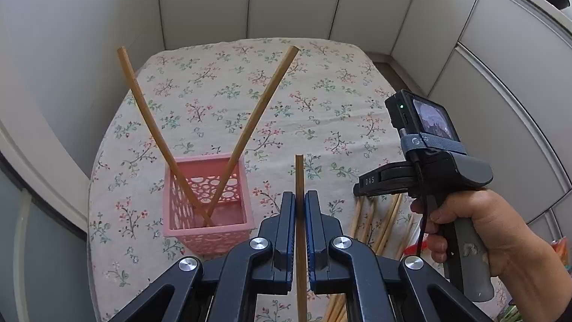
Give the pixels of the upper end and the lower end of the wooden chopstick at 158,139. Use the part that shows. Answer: 120,46 and 211,225
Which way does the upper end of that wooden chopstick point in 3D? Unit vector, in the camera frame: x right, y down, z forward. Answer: (-0.31, -0.82, -0.49)
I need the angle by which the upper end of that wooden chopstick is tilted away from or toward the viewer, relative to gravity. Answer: away from the viewer by 34°
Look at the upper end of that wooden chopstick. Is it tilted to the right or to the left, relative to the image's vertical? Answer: to the left
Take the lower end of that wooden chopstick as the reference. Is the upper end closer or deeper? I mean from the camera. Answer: closer
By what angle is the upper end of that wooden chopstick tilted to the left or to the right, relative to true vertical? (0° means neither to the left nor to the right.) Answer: to the left by 6°
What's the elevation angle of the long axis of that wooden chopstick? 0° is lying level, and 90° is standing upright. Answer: 55°
